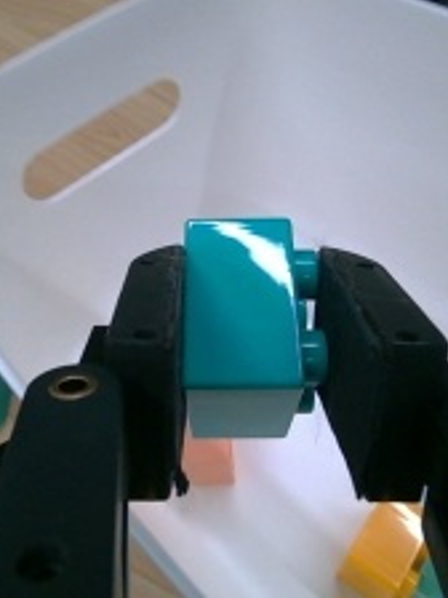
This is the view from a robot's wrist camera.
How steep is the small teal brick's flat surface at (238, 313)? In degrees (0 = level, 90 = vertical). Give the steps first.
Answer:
Normal (right, down, forward): [-0.03, -0.48, -0.88]
Up: [-0.07, -0.57, -0.82]
Result: 7°
